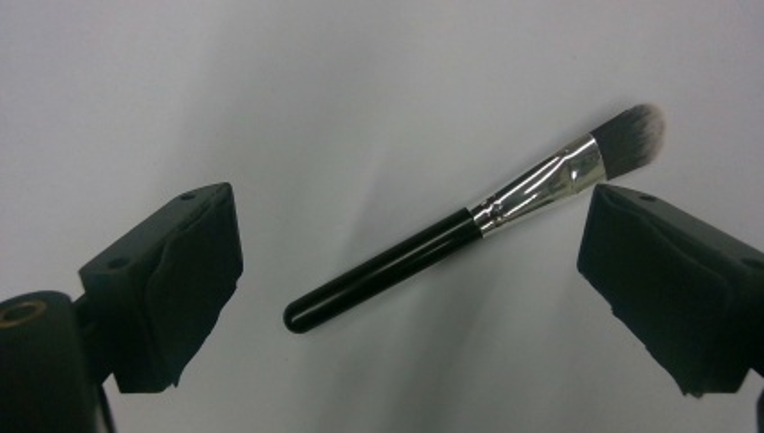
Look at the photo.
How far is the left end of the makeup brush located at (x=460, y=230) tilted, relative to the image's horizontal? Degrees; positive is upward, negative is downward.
-28
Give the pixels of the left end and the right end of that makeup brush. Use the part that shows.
(x=285, y=324) and (x=665, y=120)
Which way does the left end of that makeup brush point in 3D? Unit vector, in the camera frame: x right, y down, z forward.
(-0.87, 0.48, 0.09)
